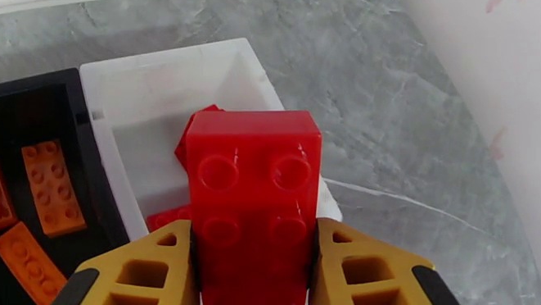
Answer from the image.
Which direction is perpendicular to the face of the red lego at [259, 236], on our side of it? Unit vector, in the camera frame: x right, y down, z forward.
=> (0.06, 0.33, -0.94)
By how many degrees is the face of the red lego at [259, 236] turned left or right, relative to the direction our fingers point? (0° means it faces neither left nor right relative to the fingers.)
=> 1 degree right.
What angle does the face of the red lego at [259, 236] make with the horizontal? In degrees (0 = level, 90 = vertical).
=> 46 degrees.
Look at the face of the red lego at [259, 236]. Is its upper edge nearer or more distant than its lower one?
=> Nearer.
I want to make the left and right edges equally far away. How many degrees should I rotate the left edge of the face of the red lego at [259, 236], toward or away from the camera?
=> Turn it 2 degrees away from the camera.
